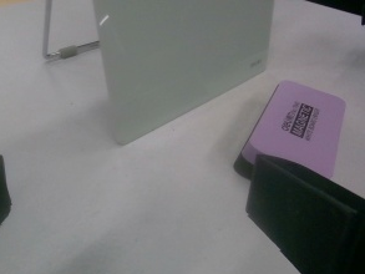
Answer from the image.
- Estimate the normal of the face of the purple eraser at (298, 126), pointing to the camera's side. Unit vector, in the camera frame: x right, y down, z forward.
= [0.26, -0.71, -0.65]
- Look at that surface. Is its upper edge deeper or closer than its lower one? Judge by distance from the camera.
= deeper
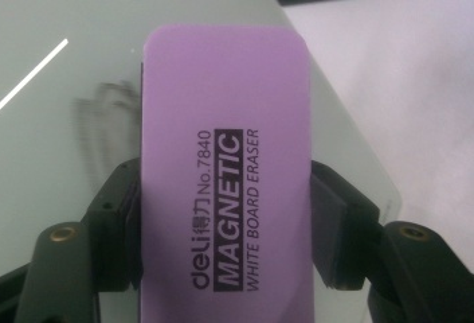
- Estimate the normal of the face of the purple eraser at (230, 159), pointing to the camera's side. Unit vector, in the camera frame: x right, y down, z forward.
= [0.20, 0.01, -0.98]
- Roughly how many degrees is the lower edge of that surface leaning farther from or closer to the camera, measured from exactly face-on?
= 0°
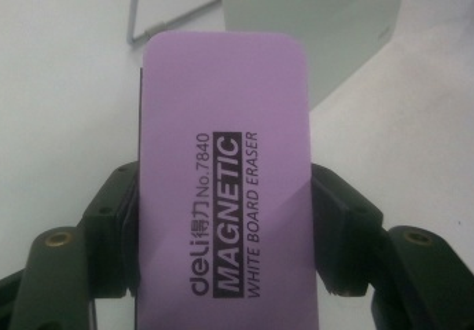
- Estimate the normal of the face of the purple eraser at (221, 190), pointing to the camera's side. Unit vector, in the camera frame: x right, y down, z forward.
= [0.19, -0.11, -0.98]
